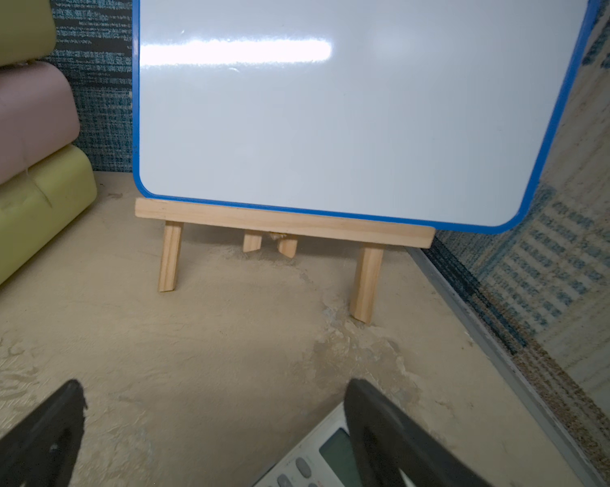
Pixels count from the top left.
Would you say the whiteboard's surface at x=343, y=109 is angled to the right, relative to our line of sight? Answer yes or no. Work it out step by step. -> Normal (right, down, forward): x=0.19, y=0.27, z=-0.94
Result: yes
